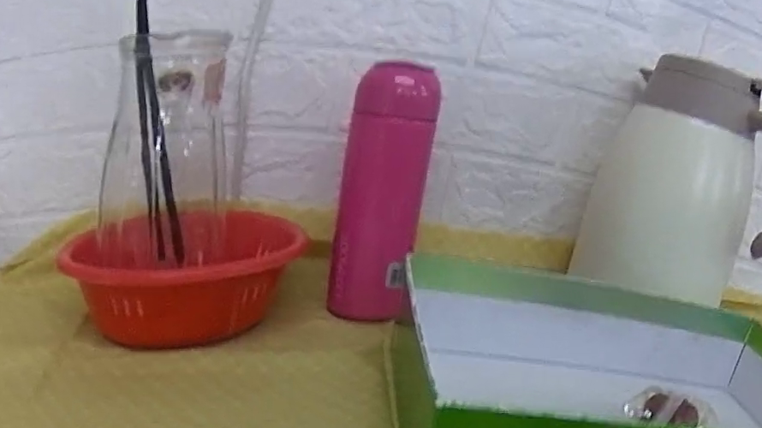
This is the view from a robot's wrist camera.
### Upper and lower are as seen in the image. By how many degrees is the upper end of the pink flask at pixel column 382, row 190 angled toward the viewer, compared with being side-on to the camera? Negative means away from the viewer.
6

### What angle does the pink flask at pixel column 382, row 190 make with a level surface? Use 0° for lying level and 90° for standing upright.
85°

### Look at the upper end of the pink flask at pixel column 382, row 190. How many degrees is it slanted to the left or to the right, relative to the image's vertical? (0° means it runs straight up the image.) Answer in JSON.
{"direction": "right", "degrees": 11}

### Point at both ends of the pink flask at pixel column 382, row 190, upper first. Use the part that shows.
column 410, row 62 and column 360, row 321

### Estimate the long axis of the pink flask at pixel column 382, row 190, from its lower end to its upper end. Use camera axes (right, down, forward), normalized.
(0.15, -0.98, -0.14)

